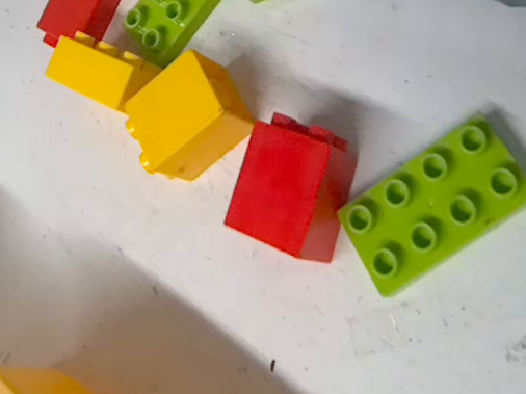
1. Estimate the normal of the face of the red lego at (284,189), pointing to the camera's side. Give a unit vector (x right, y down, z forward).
x=-0.40, y=-0.09, z=-0.91
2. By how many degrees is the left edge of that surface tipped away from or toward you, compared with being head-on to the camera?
away by 22°
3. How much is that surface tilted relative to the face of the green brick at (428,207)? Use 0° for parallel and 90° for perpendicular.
2°
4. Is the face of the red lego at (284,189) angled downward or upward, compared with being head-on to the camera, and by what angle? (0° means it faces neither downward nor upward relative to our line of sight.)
up by 6°
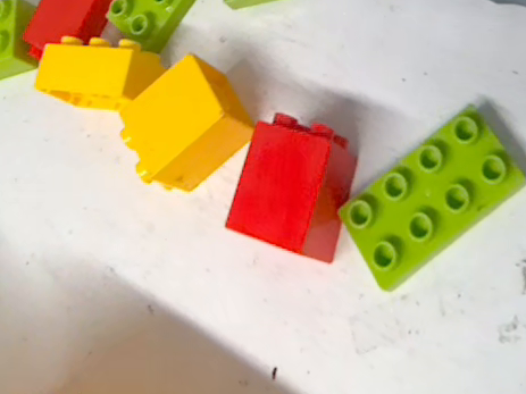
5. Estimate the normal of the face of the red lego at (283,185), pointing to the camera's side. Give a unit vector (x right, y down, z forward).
x=-0.41, y=-0.15, z=-0.90
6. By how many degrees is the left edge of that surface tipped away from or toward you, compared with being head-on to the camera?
away by 23°
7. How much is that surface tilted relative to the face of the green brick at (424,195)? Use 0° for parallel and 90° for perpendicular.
1°
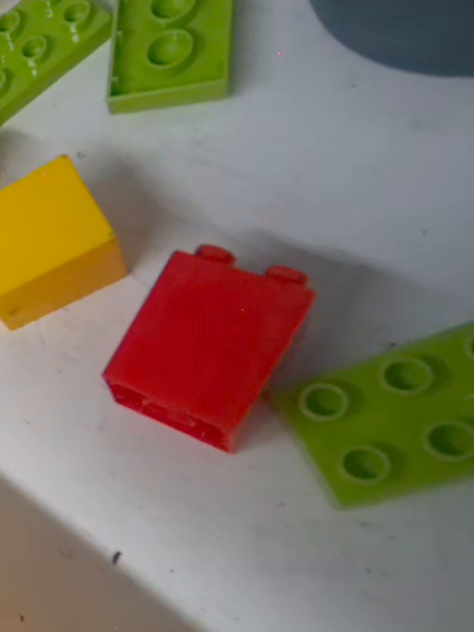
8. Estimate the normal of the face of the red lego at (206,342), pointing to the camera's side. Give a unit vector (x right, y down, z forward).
x=0.02, y=-0.30, z=-0.96
